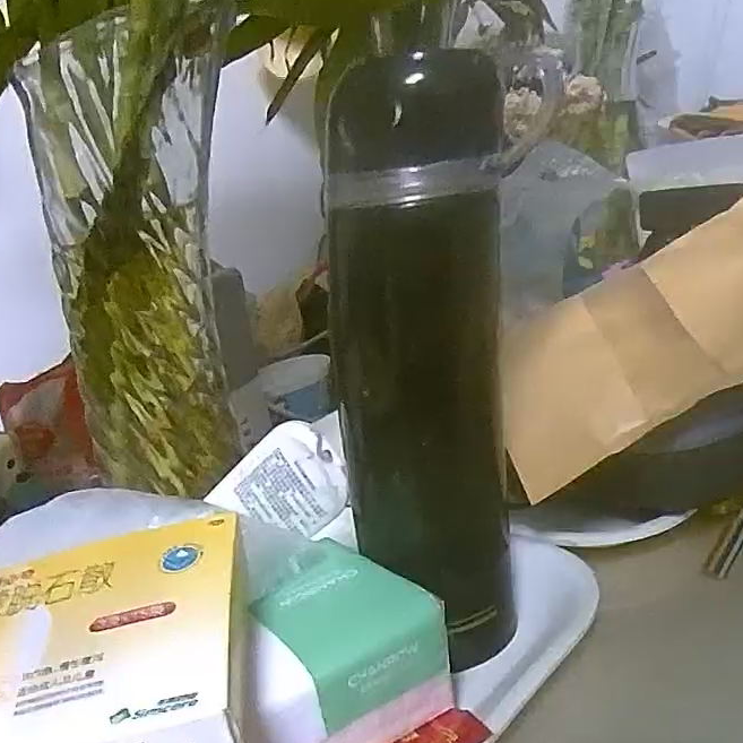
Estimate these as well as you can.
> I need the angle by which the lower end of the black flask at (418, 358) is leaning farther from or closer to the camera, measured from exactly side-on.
16 deg farther from the camera
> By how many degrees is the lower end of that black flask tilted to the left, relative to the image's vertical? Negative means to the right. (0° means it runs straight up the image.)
-6
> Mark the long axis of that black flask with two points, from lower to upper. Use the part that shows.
(469, 667) and (406, 52)
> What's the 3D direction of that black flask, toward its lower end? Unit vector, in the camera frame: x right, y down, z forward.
(0.18, 0.95, 0.25)
